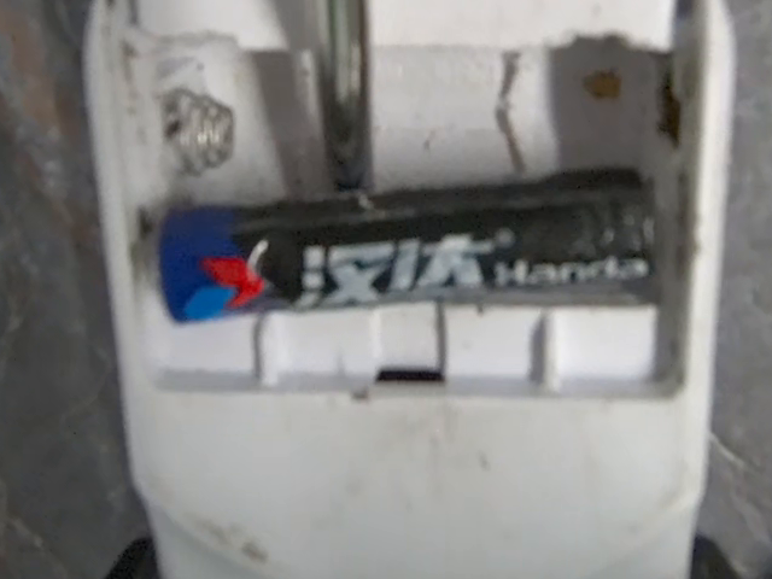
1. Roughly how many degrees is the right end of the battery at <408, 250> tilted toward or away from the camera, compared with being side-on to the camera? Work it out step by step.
Ends: right <656, 231>; left <157, 270>
Axis, left to right (right, down, forward): (1.00, -0.07, -0.07)
Result: 2° toward.
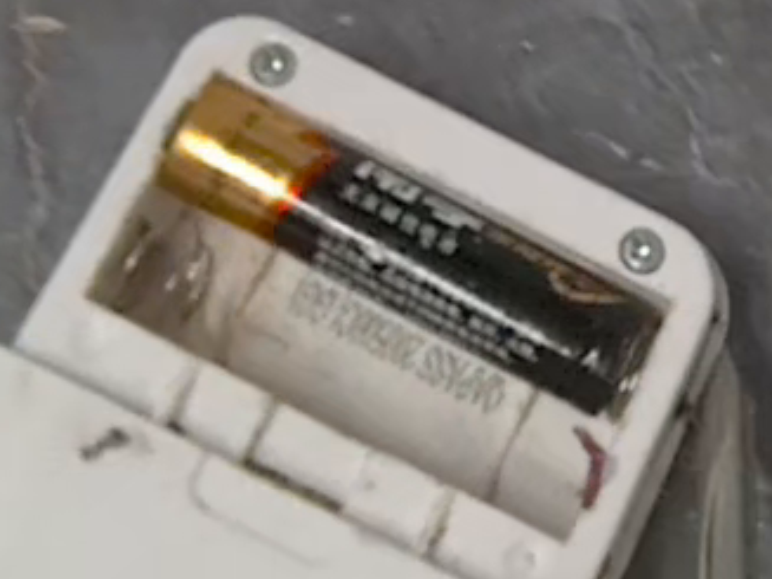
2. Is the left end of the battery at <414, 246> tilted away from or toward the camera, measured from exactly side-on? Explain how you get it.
Ends: left <177, 116>; right <638, 370>
Axis, right to left (right, down, forward): (-0.87, -0.46, 0.16)
Result: Away.
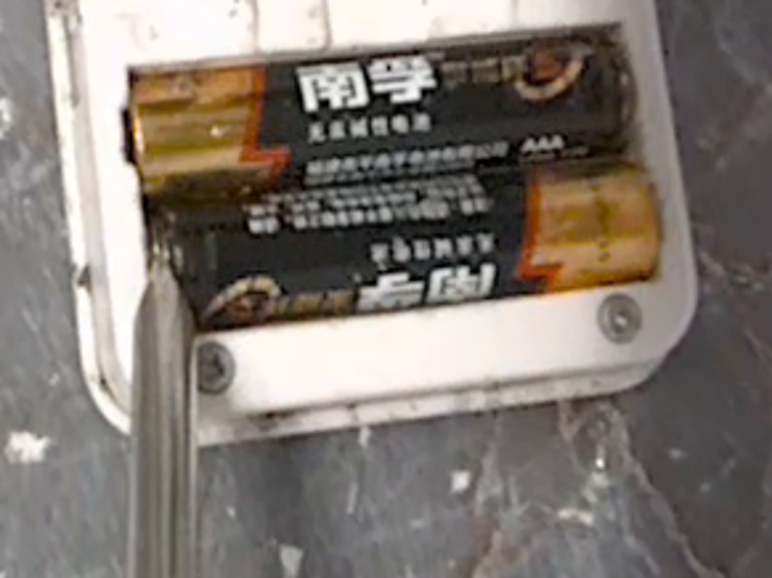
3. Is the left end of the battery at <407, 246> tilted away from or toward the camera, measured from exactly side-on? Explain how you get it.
Ends: left <162, 274>; right <660, 216>
Axis, right to left (right, down, forward): (-0.97, 0.11, -0.22)
Result: Toward.
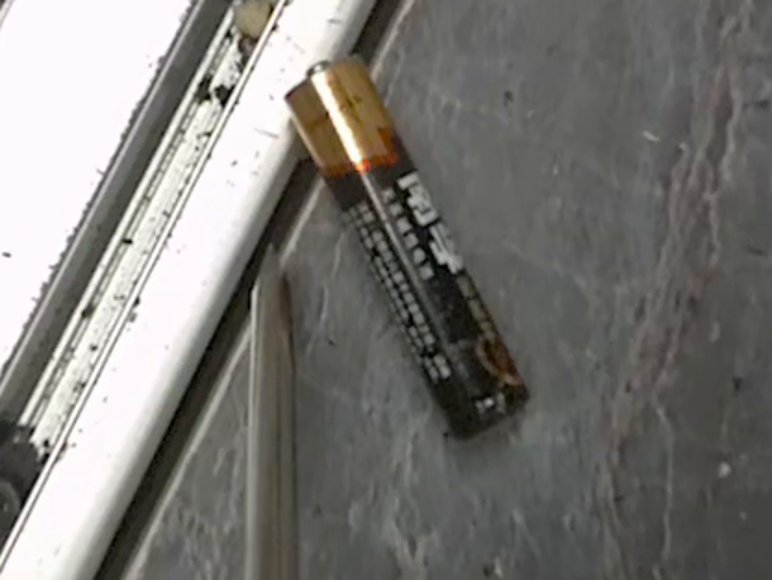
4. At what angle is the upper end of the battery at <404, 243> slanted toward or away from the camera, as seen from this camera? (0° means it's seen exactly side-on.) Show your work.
Ends: upper <316, 66>; lower <495, 425>
Axis, lower to upper (right, down, forward): (-0.47, -0.88, -0.07)
Result: 3° toward.
